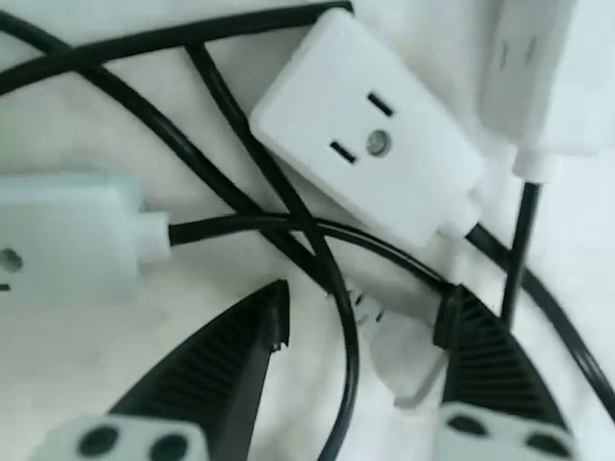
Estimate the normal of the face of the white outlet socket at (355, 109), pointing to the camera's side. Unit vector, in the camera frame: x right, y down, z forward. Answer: [0.08, 0.30, -0.95]
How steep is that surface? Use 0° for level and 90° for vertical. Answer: 2 degrees
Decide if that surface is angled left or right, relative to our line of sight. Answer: right
